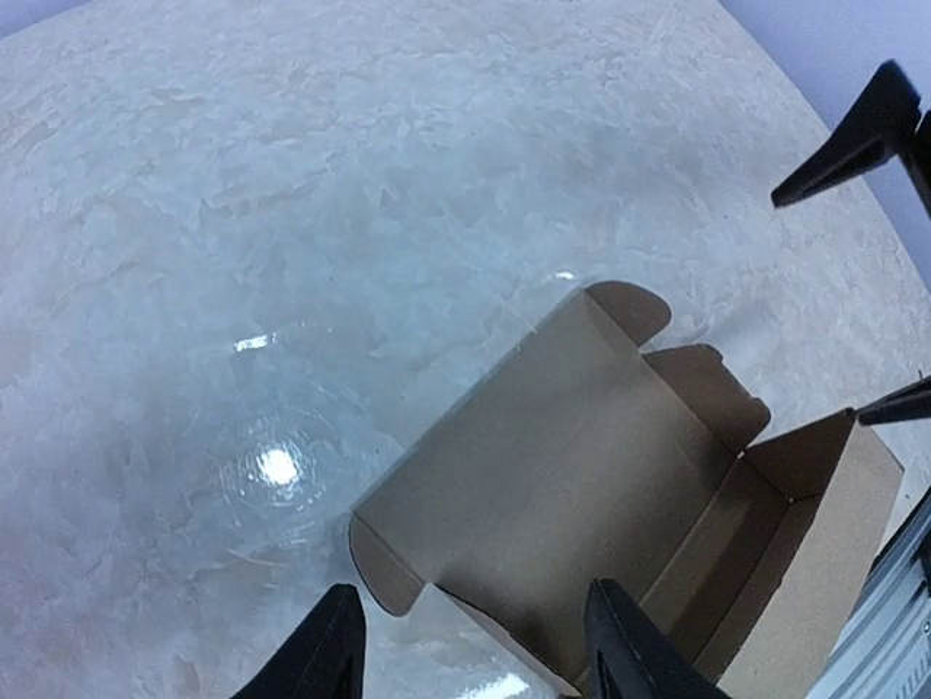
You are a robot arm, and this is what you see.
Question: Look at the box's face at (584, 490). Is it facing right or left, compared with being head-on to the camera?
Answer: right

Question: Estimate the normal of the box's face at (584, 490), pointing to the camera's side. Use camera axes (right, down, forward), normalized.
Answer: [0.19, -0.36, -0.91]

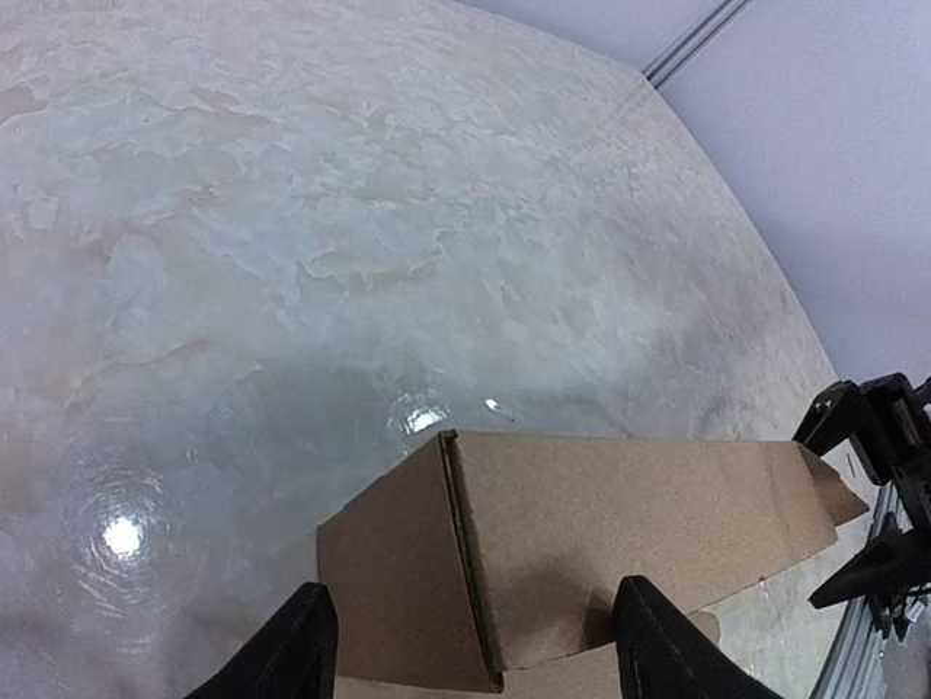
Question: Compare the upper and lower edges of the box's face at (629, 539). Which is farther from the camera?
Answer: upper

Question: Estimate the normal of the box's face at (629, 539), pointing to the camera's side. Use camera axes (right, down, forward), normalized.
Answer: [0.50, -0.54, -0.67]

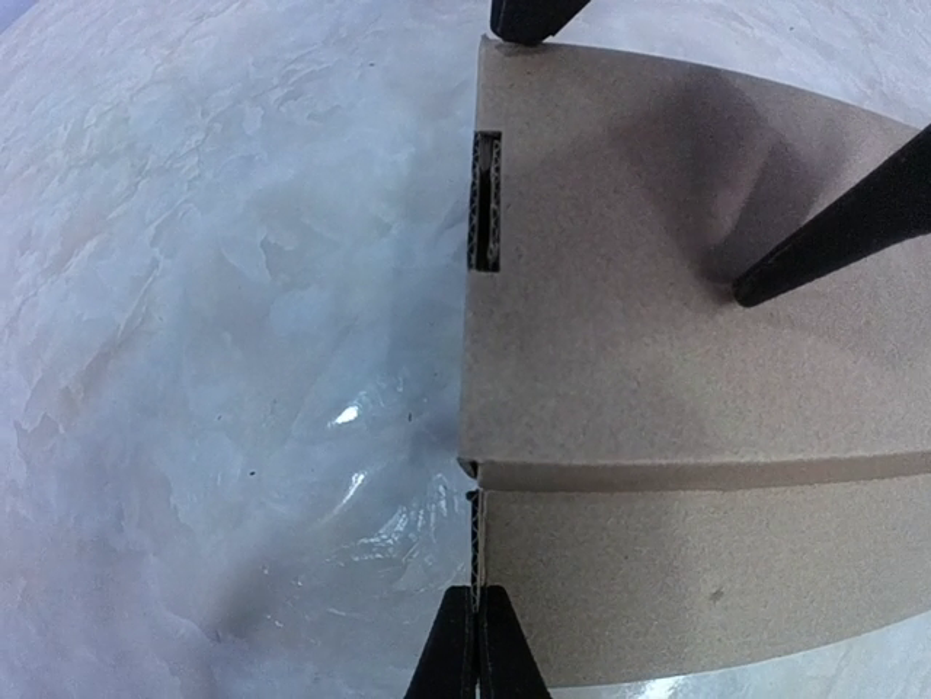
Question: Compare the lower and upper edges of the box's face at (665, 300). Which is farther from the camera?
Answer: upper

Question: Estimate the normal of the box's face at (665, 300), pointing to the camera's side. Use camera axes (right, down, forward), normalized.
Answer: [-0.01, -0.29, -0.96]

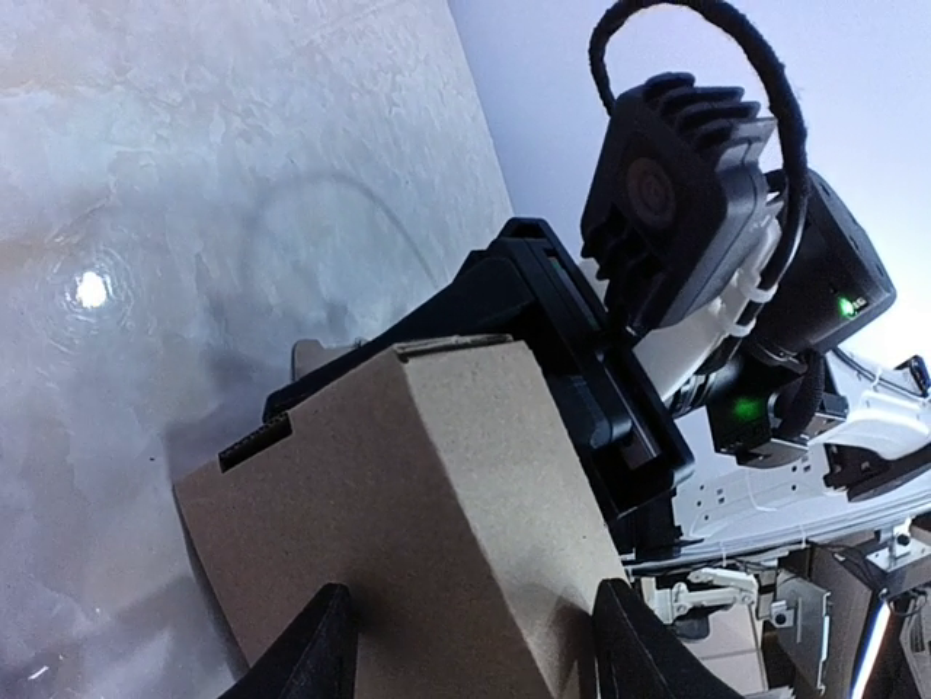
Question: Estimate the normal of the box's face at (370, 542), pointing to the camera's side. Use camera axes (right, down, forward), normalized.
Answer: [-0.49, -0.02, -0.87]

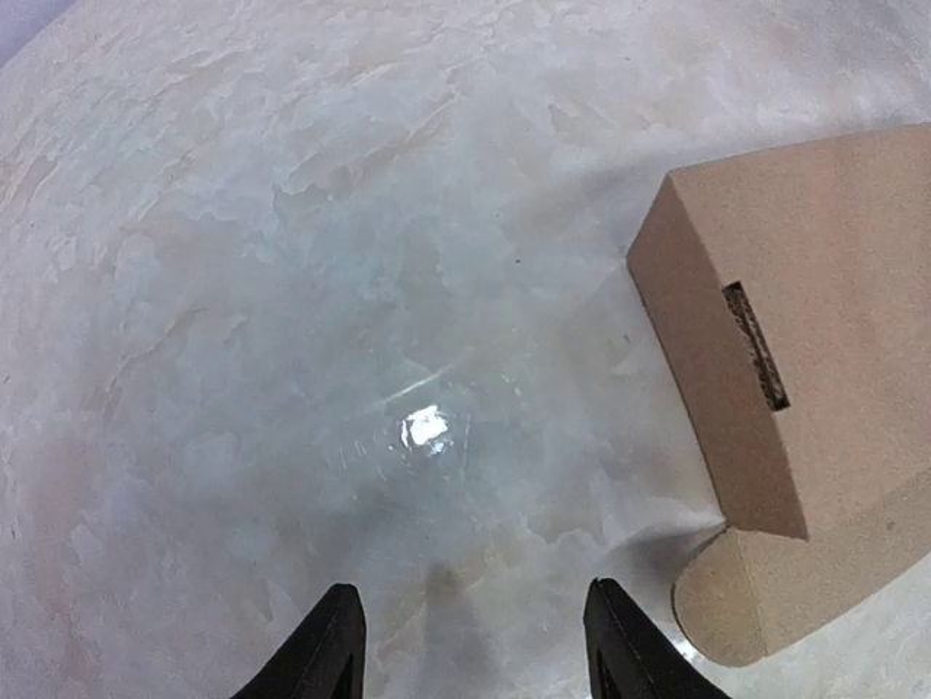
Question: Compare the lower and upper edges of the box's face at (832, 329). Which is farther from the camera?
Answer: upper

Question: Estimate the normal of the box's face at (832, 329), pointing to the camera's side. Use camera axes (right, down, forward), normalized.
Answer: [-0.10, -0.24, -0.96]

